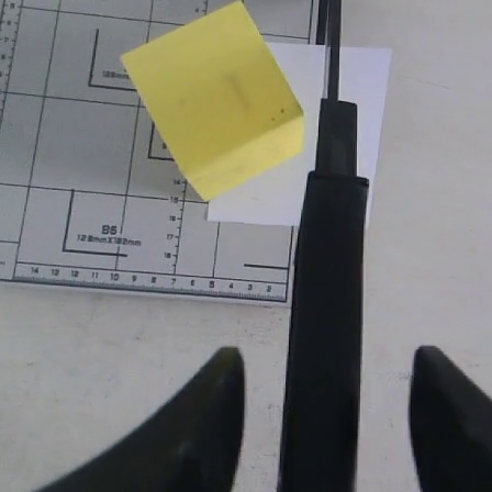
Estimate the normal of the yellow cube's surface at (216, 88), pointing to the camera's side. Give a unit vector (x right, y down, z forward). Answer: [-0.10, -0.14, -0.99]
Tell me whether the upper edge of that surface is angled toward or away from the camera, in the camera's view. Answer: Away from the camera.
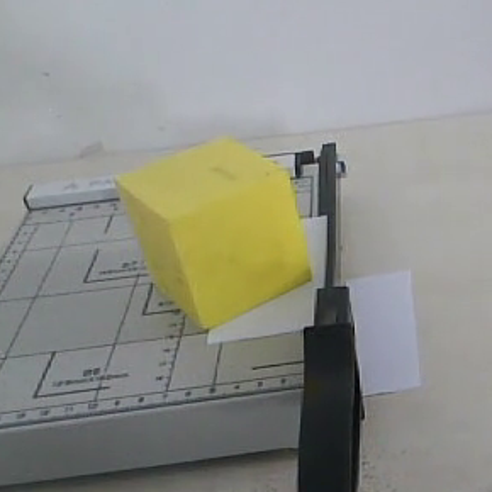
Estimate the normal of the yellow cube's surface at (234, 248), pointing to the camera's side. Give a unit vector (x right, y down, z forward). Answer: [0.48, 0.34, -0.81]
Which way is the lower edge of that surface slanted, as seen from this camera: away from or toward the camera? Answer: Away from the camera.
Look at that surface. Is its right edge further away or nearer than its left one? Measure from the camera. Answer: Further away.
